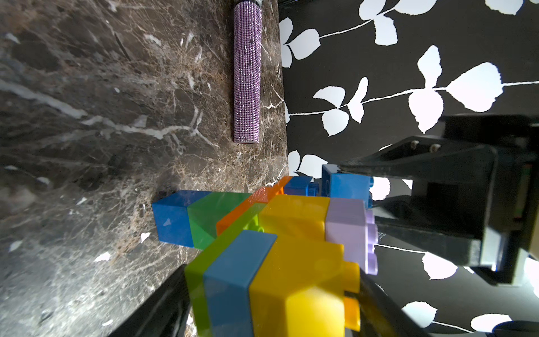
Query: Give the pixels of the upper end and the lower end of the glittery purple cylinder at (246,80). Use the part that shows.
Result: (245,0) and (247,143)
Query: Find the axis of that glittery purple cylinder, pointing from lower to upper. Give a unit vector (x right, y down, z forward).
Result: x=-0.01, y=-1.00, z=-0.04
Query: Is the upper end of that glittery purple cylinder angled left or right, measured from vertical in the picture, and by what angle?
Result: Left by 1 deg.
